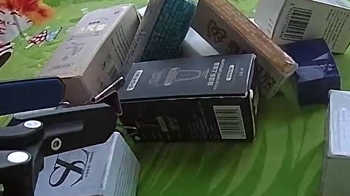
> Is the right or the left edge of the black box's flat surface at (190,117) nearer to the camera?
right
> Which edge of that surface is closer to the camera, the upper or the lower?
upper
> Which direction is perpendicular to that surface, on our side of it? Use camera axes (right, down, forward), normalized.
(-0.26, 0.67, -0.70)
